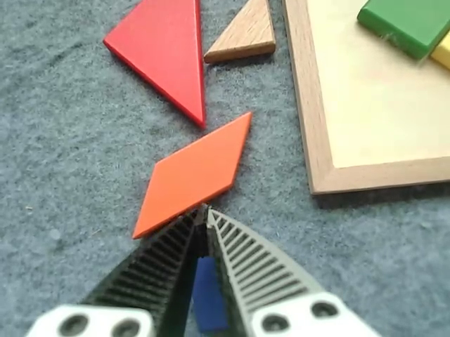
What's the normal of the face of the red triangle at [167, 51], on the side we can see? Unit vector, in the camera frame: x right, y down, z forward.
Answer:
[-0.10, -0.22, -0.97]
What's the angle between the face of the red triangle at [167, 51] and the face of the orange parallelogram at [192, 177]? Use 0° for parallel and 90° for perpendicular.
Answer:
1°
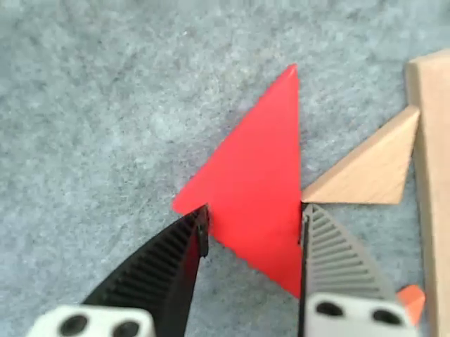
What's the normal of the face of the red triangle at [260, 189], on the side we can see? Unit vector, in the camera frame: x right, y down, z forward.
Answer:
[-0.09, 0.38, -0.92]
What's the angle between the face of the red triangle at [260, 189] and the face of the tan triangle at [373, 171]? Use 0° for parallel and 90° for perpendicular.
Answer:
4°
